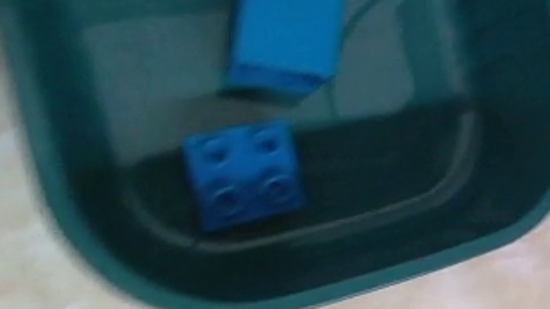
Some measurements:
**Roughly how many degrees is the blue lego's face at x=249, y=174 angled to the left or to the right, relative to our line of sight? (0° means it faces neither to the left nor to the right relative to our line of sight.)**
right by 7 degrees

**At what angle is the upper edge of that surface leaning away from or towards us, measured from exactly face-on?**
away by 4 degrees

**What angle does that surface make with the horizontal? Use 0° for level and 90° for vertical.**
2 degrees

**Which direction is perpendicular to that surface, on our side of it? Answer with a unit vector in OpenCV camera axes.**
x=0.16, y=-0.09, z=-0.98

